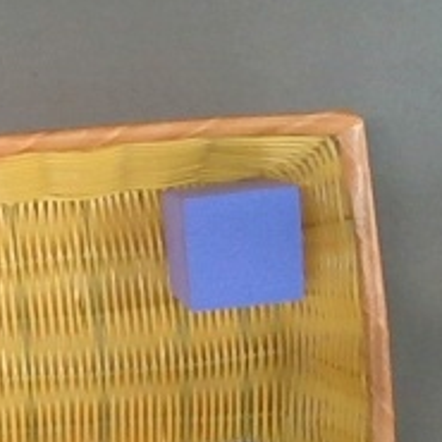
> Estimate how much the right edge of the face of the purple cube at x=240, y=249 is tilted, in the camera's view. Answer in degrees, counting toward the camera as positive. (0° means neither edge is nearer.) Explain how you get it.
Normal (right, down, forward): [0.20, 0.06, -0.98]
Result: -12
